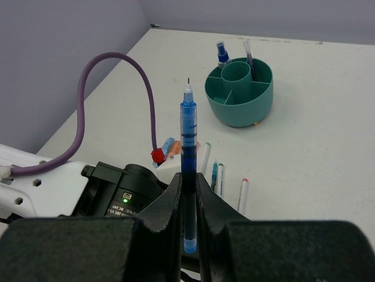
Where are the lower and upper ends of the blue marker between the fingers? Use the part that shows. (x=189, y=252) and (x=188, y=79)
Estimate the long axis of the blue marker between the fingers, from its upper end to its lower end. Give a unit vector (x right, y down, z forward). (0.01, 0.95, 0.31)
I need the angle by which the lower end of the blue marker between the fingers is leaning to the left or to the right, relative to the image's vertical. 0°
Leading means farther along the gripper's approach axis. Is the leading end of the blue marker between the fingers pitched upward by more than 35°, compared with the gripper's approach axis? Yes
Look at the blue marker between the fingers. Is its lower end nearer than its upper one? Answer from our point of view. No
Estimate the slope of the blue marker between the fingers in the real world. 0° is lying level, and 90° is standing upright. 49°
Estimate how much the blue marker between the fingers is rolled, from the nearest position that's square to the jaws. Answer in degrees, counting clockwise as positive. 0
